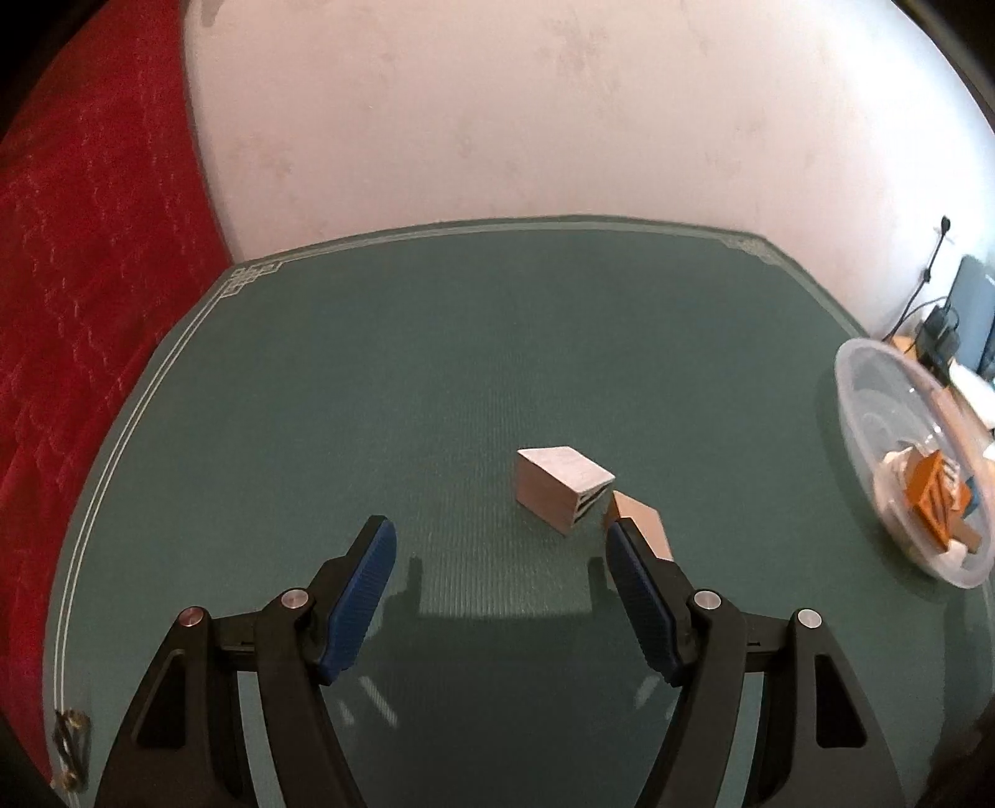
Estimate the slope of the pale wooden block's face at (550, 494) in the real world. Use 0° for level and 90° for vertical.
89 degrees
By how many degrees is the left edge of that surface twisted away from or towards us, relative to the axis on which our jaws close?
41 degrees away
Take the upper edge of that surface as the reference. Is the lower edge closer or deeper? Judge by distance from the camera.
deeper
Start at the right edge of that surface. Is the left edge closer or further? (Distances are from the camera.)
further
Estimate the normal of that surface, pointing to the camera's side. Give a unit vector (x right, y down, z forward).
x=-0.66, y=0.55, z=-0.52
